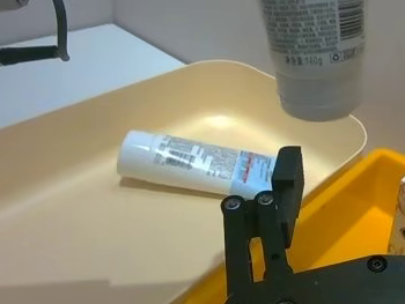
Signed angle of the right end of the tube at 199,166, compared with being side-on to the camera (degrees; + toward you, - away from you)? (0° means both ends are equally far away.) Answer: 2
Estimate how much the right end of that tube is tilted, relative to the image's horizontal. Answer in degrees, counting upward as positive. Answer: -10
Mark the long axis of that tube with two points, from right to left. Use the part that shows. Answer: 272,179 and 119,152
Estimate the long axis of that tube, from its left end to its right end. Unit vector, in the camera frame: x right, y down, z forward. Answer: (0.98, 0.21, -0.04)
